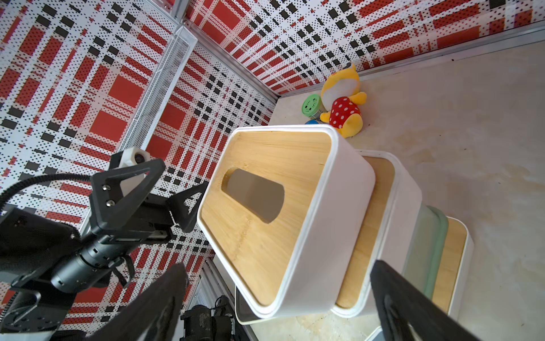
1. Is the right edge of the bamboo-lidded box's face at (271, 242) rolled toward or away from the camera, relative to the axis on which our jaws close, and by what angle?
44 degrees toward the camera
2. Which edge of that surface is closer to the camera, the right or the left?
the right edge
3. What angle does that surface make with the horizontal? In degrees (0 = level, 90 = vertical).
2 degrees
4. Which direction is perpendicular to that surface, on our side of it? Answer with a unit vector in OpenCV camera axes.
[-0.71, -0.40, -0.58]
